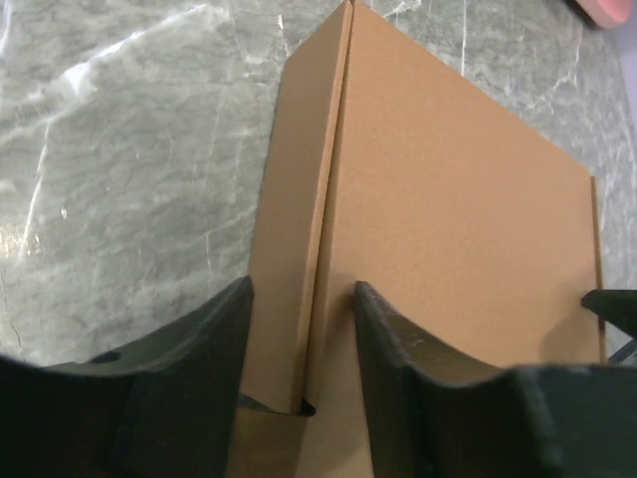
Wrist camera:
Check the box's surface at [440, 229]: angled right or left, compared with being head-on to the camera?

Right.

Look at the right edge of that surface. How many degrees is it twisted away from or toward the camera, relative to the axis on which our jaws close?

35° away.

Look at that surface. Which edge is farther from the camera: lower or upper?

Upper.

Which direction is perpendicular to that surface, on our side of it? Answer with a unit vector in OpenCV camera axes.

x=0.57, y=-0.13, z=-0.81

